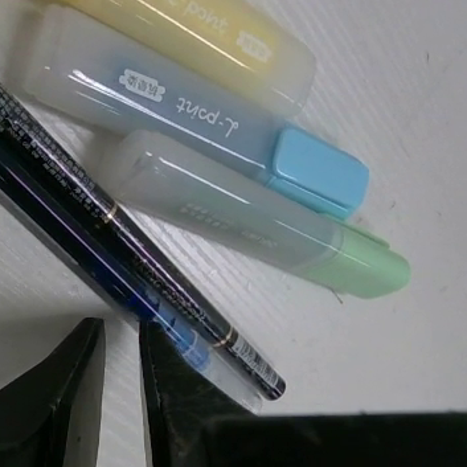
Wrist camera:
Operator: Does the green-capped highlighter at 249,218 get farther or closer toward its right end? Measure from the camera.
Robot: farther
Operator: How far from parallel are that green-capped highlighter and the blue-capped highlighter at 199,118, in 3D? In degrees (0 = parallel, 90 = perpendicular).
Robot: 2°
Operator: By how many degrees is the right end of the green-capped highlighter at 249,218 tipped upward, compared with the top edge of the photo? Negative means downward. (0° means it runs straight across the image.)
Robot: -24
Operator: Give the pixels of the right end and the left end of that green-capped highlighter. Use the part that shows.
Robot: 404,288 and 106,154
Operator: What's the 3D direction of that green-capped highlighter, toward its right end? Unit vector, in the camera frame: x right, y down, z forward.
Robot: [0.75, 0.33, 0.57]
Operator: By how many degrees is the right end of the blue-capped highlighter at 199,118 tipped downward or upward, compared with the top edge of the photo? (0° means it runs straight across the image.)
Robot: downward by 25°
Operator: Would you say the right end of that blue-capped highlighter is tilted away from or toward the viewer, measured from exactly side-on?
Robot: away from the viewer
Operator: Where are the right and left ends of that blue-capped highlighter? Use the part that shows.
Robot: 365,196 and 31,39
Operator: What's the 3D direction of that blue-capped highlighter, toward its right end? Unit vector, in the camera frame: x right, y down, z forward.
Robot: [0.77, 0.29, 0.57]
